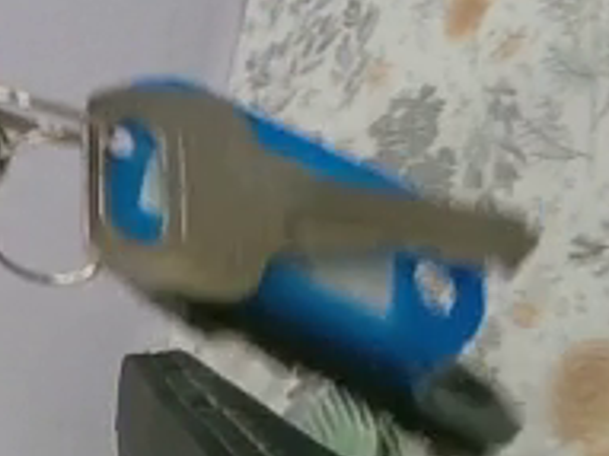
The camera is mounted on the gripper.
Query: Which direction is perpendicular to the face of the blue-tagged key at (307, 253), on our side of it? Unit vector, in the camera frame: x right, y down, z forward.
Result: (0.49, -0.20, -0.85)
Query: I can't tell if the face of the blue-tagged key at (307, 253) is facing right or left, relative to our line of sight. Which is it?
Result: right
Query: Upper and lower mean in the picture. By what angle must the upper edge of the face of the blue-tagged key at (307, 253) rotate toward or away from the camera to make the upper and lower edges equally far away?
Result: turn it 12 degrees toward the camera
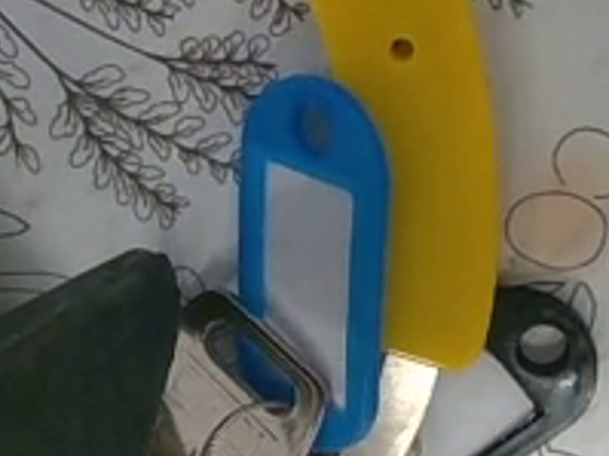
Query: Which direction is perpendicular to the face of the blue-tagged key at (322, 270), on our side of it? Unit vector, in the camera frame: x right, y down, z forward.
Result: (-0.40, 0.37, -0.84)
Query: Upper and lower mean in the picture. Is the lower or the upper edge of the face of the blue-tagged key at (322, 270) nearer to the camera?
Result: the upper edge
